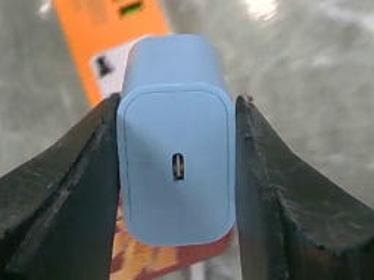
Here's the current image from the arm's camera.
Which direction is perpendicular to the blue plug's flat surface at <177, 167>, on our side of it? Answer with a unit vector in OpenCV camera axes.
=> (0.06, 0.38, -0.92)
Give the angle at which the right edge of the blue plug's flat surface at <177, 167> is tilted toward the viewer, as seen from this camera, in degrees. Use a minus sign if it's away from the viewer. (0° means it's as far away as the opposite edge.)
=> -3
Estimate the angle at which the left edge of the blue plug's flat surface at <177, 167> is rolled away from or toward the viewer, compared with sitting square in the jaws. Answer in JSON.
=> {"direction": "toward", "degrees": 5}
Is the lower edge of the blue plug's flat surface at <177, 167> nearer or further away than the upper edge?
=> further away
